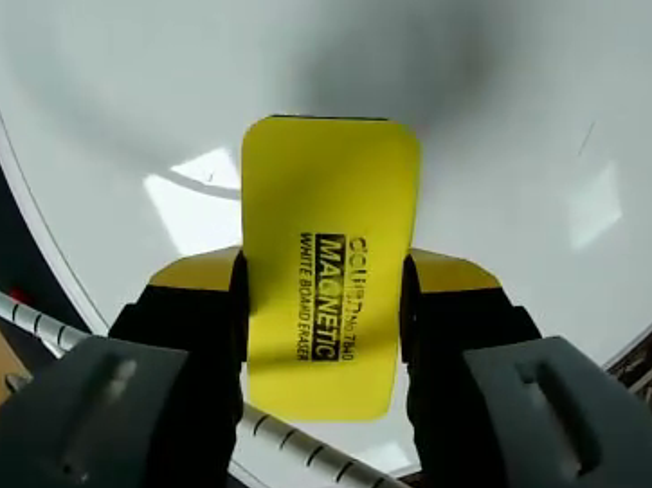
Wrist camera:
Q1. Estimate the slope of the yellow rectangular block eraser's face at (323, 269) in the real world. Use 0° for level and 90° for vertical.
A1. 8°

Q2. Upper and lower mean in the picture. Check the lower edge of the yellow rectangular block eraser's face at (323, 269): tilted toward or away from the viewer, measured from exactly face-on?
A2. away from the viewer

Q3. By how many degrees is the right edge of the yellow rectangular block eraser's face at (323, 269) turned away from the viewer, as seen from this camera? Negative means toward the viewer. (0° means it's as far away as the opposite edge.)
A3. -1

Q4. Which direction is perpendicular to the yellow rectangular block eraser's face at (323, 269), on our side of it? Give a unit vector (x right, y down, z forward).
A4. (-0.01, 0.33, -0.94)

